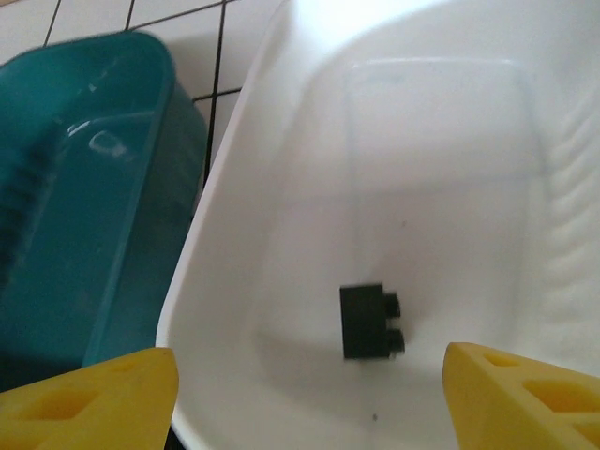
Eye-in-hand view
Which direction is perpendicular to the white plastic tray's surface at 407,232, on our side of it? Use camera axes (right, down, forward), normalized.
(-0.27, -0.35, -0.90)
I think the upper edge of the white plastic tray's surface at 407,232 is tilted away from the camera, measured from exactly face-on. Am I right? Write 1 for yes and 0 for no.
1
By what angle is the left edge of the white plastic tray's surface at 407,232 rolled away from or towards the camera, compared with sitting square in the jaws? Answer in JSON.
{"direction": "away", "degrees": 14}
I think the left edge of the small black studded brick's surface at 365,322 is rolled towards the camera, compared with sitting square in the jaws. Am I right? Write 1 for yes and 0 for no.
0
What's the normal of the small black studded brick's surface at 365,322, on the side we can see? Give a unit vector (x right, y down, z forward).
(-0.29, -0.38, -0.88)
